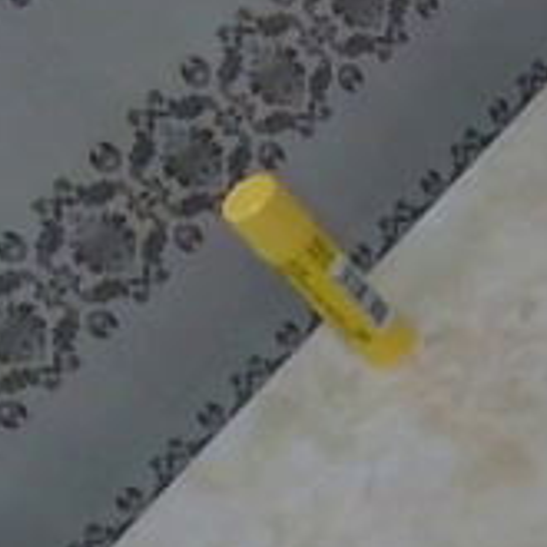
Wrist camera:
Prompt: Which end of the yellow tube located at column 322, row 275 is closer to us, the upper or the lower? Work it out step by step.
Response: Ends: upper column 237, row 185; lower column 402, row 360
Axis, lower to upper (right, down, forward): [-0.59, -0.63, -0.50]
Result: The upper end.

